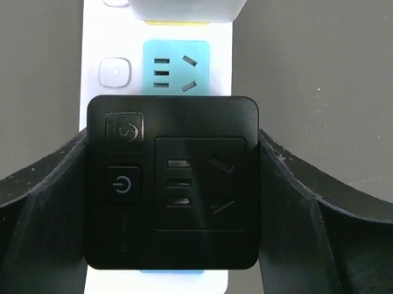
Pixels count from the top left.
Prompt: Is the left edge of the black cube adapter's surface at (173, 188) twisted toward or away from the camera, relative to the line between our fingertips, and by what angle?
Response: 0 deg.

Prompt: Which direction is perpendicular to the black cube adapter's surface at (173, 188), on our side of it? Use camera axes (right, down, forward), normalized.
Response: (0.05, 0.07, -1.00)

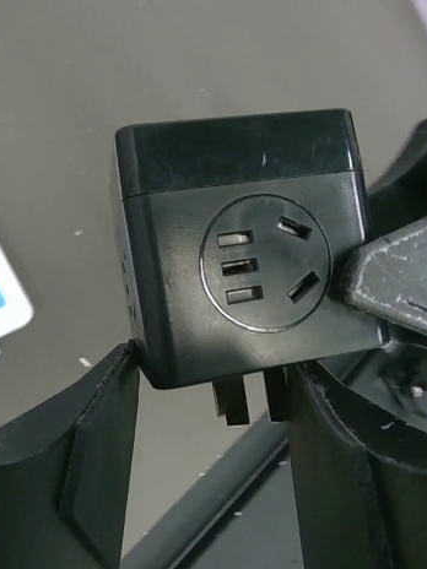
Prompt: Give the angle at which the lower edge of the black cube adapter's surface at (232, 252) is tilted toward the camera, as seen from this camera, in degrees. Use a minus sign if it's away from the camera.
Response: 6

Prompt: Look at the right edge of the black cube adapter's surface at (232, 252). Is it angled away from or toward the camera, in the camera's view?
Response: Away.

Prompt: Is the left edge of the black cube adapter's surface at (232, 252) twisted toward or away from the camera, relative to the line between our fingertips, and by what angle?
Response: Toward by 10 deg.

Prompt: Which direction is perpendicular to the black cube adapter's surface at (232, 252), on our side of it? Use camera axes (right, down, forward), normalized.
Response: (0.16, -0.04, -0.99)

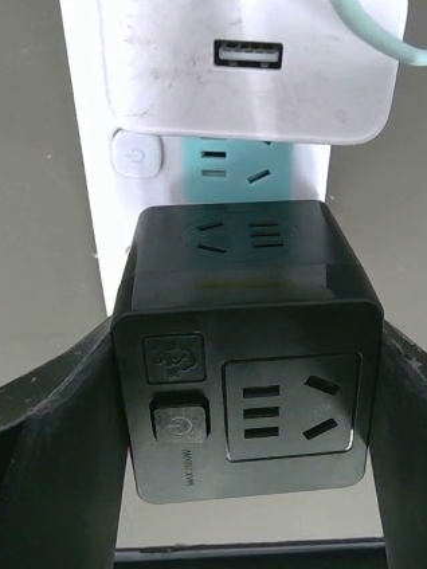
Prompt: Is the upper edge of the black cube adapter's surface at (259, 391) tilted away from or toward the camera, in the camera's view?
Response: Toward.

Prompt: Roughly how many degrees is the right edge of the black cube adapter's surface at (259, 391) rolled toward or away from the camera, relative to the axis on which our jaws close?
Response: Away by 5 deg.

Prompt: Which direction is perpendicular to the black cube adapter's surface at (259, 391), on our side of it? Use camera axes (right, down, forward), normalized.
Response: (0.00, 0.50, -0.87)

